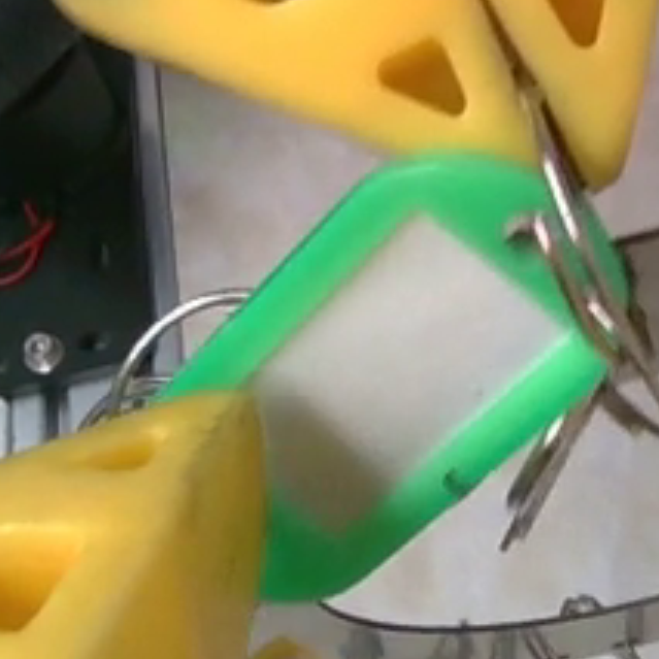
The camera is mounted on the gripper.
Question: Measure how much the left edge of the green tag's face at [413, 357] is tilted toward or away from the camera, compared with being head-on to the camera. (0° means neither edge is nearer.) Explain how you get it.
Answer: Normal (right, down, forward): x=-0.12, y=0.48, z=-0.87
Result: 4° away from the camera.

